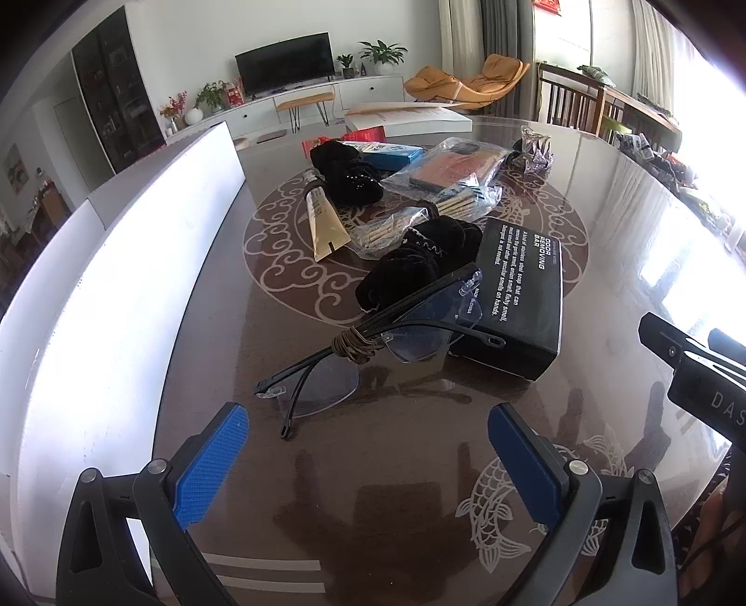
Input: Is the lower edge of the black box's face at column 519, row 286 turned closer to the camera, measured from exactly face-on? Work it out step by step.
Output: Normal (right, down, forward): x=-0.07, y=-0.63, z=-0.77
Result: yes
